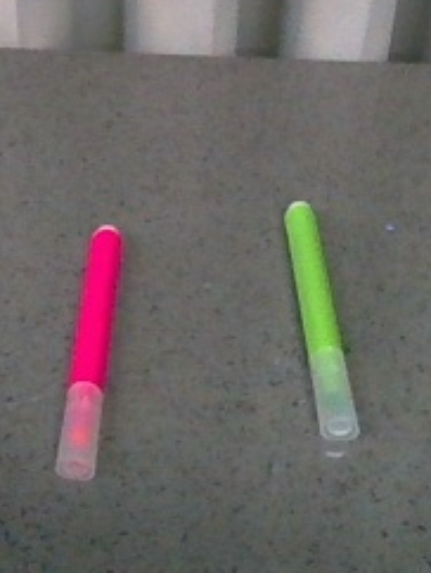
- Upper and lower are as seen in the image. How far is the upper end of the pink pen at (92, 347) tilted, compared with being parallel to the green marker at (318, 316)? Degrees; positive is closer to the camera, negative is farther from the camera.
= 2
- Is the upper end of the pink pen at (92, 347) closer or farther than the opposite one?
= Farther.
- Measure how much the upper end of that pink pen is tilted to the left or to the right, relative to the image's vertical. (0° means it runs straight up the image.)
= Right by 8 degrees.
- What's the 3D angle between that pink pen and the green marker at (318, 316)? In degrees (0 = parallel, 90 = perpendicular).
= 4 degrees.
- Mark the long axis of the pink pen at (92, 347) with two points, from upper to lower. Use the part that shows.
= (108, 225) and (74, 479)
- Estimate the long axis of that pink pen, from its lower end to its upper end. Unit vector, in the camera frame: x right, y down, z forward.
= (0.02, -0.75, 0.67)
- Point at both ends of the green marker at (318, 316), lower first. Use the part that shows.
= (341, 440) and (296, 202)
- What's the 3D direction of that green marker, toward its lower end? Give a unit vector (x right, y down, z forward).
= (0.04, 0.72, -0.69)
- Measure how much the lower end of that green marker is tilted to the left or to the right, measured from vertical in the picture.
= Right by 11 degrees.
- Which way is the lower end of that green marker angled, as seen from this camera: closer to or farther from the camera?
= Closer.
